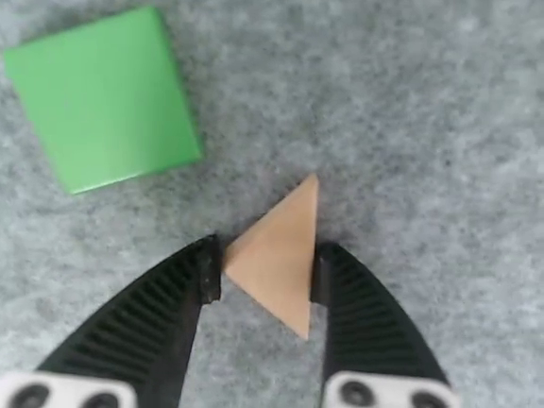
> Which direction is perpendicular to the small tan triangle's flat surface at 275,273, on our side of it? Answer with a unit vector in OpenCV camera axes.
x=0.06, y=0.38, z=-0.92
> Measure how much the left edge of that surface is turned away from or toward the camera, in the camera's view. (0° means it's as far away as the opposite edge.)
toward the camera by 4°
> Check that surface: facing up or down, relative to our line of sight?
down
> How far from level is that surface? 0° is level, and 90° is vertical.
3°
